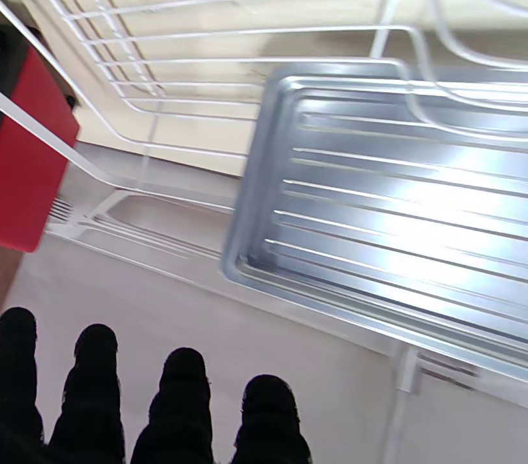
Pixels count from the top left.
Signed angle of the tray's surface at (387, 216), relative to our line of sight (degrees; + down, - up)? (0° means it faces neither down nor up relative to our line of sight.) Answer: 6
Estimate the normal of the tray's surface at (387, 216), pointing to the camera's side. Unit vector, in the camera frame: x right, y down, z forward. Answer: x=-0.12, y=0.14, z=-0.98
